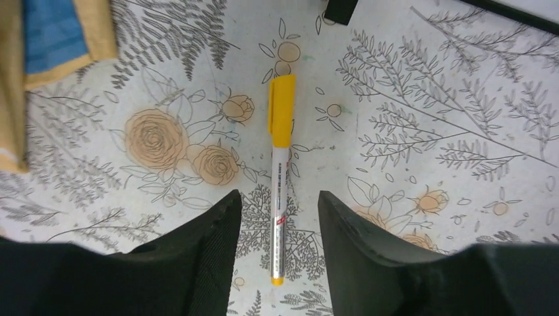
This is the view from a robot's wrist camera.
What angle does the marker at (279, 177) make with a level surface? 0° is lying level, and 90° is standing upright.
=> 1°
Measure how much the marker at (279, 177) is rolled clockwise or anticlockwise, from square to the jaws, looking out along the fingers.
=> clockwise by 2°
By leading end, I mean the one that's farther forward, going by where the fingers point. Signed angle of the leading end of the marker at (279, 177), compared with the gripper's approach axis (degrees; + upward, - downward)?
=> 56
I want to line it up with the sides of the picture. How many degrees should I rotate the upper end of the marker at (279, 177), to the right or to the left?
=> turn it left by 1°
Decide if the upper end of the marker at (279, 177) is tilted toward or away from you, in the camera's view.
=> toward
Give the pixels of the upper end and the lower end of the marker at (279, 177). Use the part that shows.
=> (280, 74) and (277, 285)
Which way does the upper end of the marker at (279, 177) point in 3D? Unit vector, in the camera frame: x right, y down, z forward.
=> x=0.01, y=-0.96, z=-0.26
